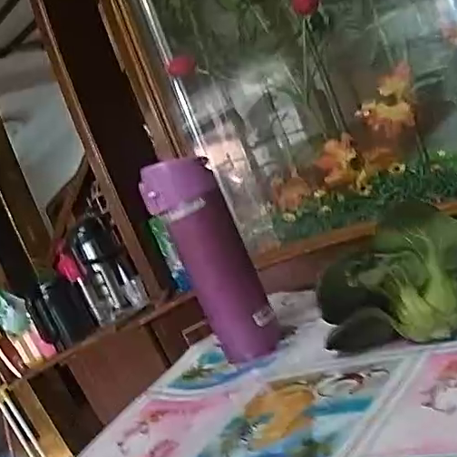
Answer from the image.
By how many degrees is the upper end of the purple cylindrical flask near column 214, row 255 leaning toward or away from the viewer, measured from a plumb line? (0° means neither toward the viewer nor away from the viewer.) 0 degrees
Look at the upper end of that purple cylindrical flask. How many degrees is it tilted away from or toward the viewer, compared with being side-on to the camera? 3 degrees toward the viewer
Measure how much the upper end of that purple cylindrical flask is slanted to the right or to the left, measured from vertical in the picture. 24 degrees to the left
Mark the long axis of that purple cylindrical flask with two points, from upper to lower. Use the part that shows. column 169, row 155 and column 260, row 356
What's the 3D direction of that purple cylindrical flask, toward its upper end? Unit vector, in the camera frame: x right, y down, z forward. x=-0.41, y=-0.91, z=-0.02
